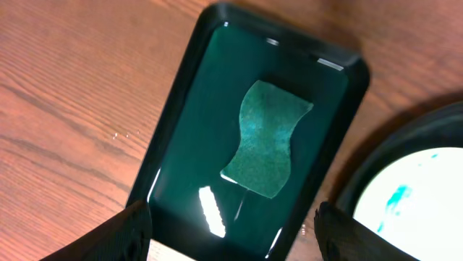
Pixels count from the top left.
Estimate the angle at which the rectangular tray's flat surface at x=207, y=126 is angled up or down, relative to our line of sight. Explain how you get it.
Normal (right, down, forward): (-0.12, 0.06, -0.99)
Result: Down by 2 deg.
